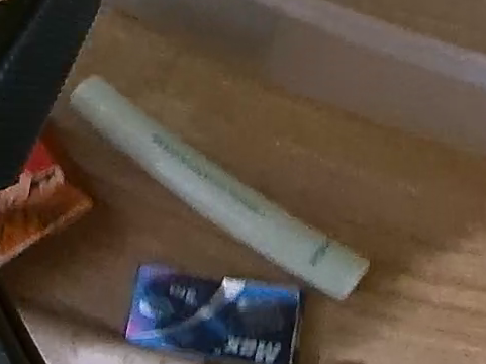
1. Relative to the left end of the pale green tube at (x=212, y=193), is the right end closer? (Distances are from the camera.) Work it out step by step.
Ends: right (x=358, y=286); left (x=78, y=83)
Axis, left to right (right, down, forward): [0.78, 0.58, -0.21]
Result: Yes
